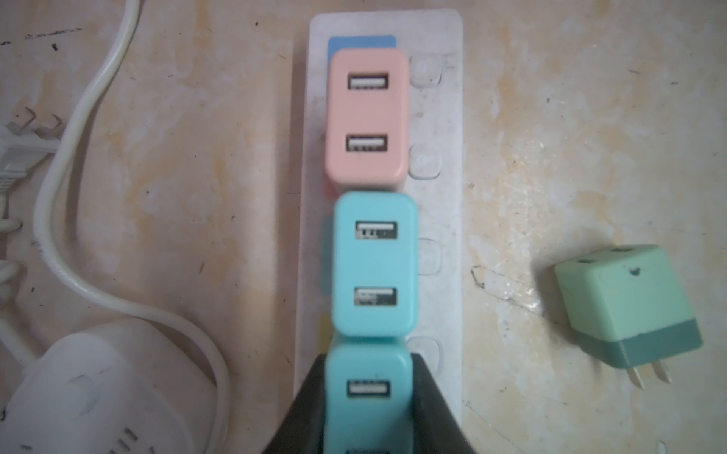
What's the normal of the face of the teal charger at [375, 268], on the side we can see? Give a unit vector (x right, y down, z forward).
x=0.00, y=-0.06, z=-1.00
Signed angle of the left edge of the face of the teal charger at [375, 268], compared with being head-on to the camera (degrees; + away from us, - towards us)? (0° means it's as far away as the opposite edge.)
-2
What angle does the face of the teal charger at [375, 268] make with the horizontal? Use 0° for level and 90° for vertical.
5 deg
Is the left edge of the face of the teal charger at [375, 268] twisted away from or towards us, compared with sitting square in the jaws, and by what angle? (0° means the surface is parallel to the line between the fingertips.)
0 deg
